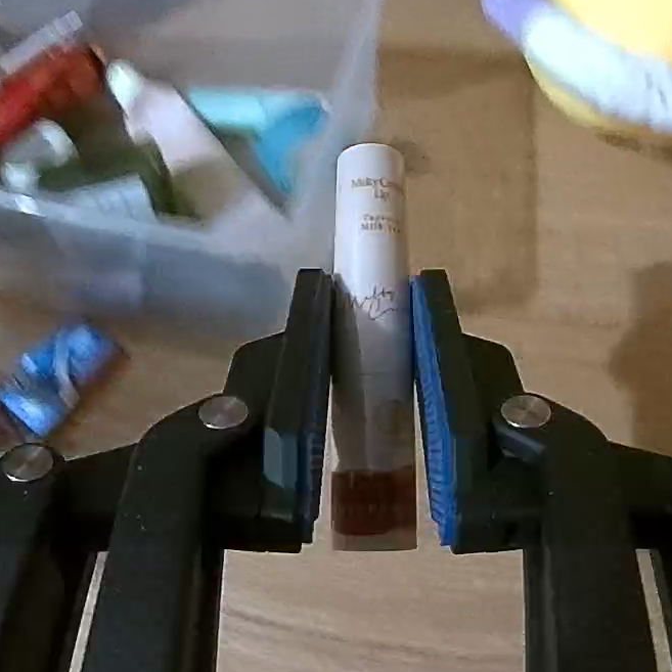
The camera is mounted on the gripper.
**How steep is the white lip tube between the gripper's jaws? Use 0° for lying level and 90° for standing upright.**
12°.

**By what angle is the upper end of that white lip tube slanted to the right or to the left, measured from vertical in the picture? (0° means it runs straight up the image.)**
Left by 1°.

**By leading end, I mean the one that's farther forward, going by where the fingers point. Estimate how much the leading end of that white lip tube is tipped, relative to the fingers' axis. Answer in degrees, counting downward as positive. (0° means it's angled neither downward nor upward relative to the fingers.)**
-38

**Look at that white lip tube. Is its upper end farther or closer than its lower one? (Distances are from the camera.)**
Farther.

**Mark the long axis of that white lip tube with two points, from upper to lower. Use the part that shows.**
column 367, row 142 and column 375, row 550

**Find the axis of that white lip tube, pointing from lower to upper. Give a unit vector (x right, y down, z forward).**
x=0.01, y=-0.94, z=0.33

